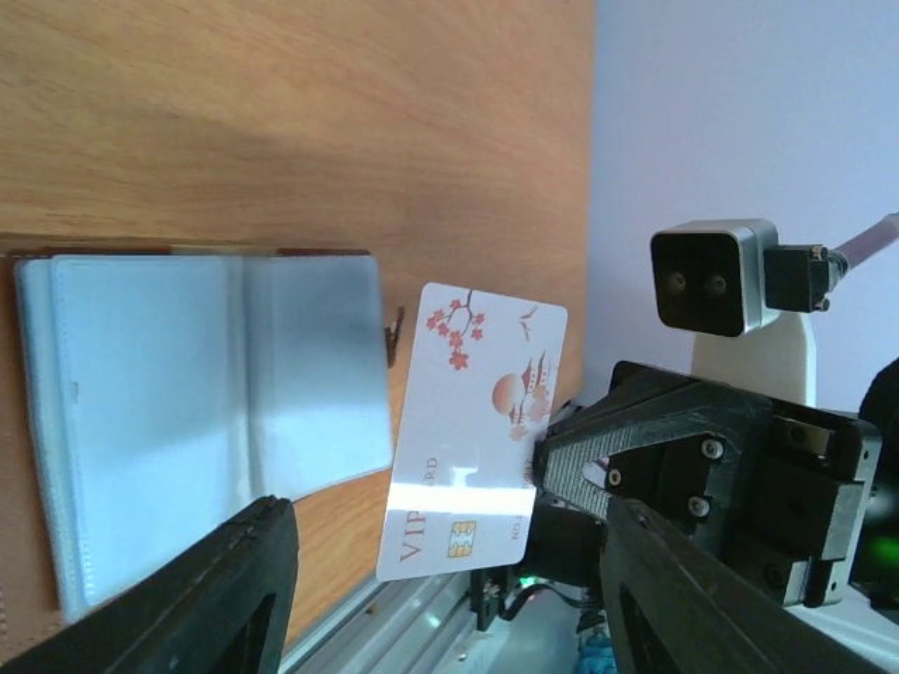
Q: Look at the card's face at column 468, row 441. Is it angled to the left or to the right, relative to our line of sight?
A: right
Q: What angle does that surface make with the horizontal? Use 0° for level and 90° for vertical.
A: 34°
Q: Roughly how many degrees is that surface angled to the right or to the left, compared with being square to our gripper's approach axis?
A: 31° right
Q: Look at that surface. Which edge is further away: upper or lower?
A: lower
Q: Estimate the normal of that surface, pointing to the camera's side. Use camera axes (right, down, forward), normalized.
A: [0.50, 0.14, -0.86]
